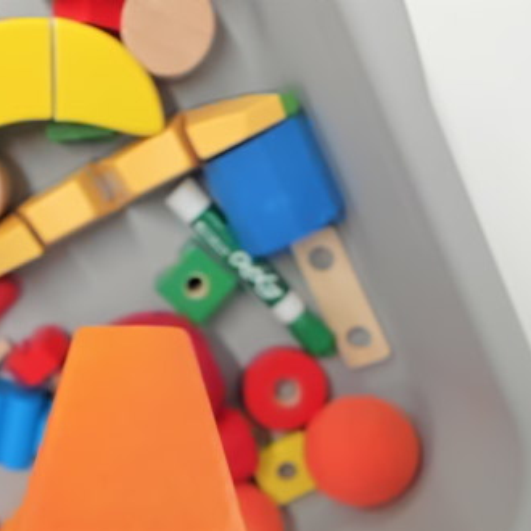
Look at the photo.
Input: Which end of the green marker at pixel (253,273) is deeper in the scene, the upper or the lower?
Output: Lower.
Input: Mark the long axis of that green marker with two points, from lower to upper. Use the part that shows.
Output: (331,354) and (174,190)
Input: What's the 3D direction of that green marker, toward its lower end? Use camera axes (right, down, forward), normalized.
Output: (0.68, 0.71, 0.20)
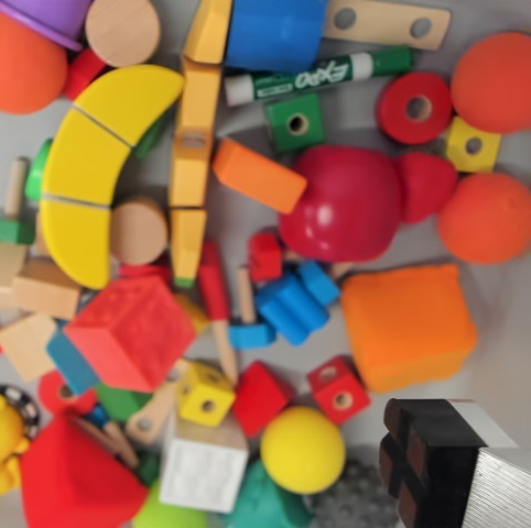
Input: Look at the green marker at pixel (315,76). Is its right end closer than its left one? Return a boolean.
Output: False
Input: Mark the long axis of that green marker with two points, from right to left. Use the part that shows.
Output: (412,56) and (226,95)
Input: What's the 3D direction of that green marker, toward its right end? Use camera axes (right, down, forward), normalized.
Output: (0.98, -0.19, 0.09)
